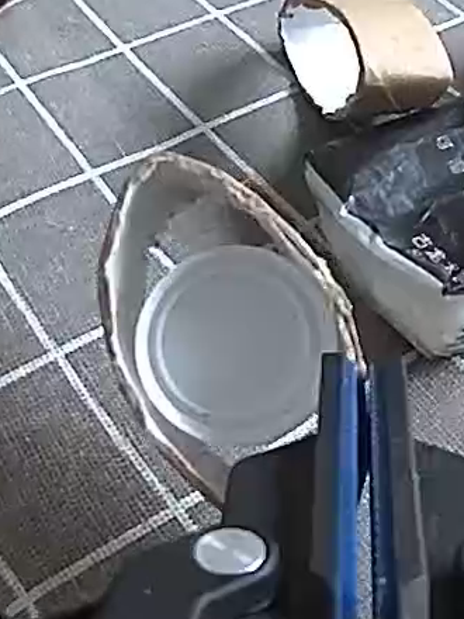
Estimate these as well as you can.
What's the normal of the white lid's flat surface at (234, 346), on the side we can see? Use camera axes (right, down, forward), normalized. x=-0.16, y=-0.02, z=-0.99
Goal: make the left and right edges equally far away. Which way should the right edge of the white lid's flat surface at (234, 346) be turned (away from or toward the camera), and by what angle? turn it away from the camera by 9 degrees
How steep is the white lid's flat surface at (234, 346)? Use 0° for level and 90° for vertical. 37 degrees
